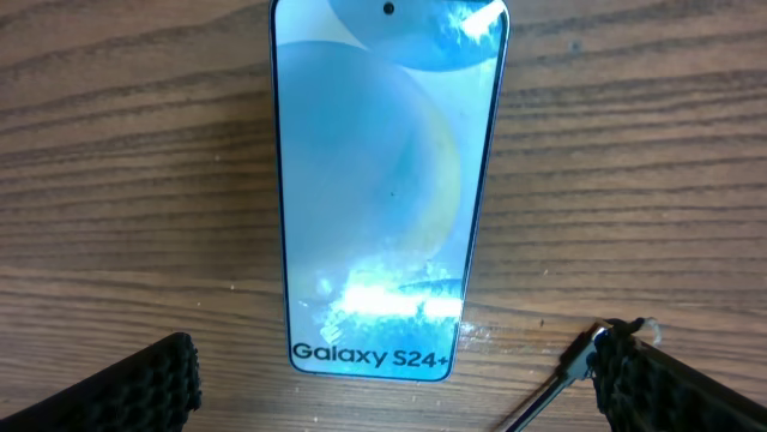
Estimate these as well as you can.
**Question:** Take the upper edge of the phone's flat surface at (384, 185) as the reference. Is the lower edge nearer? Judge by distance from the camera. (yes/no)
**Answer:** No

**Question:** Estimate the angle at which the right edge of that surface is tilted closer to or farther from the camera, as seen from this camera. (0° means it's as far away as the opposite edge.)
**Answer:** 3° closer

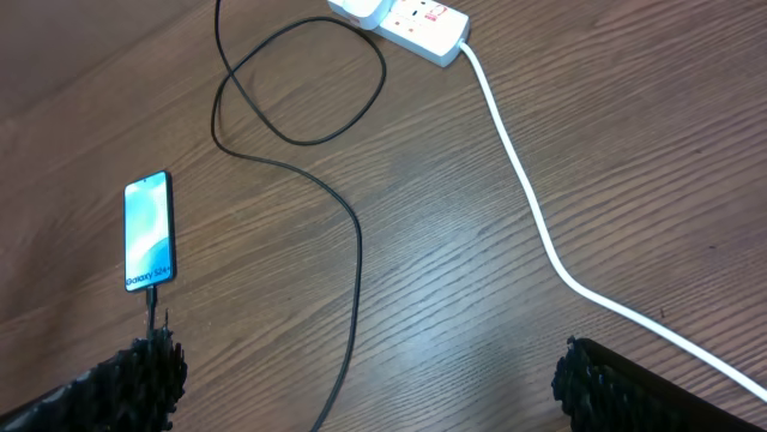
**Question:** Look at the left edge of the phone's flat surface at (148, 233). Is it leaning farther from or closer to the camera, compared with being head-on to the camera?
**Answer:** Farther

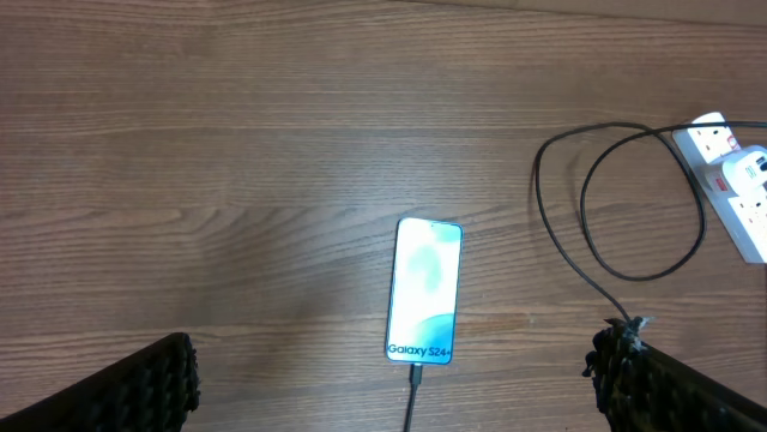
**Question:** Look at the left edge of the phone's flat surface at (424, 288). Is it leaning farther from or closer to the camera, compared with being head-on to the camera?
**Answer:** Closer

